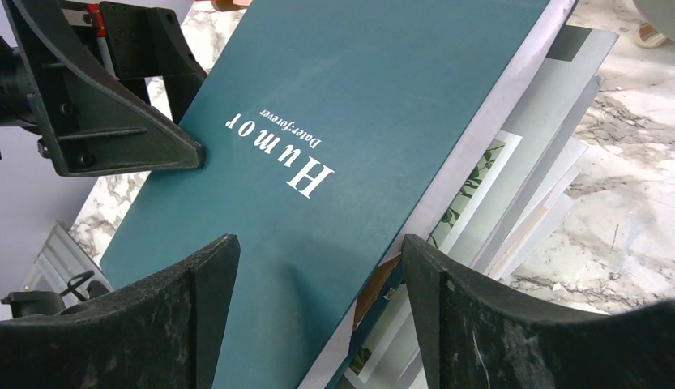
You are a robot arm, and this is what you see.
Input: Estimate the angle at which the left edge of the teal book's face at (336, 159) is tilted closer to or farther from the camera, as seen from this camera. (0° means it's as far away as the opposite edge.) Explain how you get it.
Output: Normal (right, down, forward): [-0.46, -0.28, -0.84]
Result: 30 deg farther
